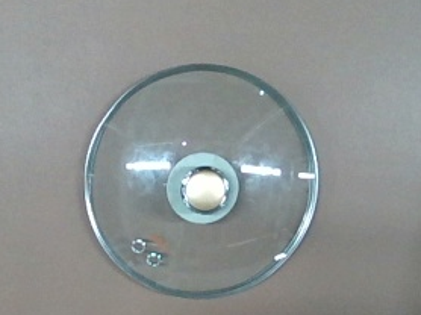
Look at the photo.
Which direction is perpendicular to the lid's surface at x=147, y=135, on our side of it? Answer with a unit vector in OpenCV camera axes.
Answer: [0.11, 0.02, -0.99]
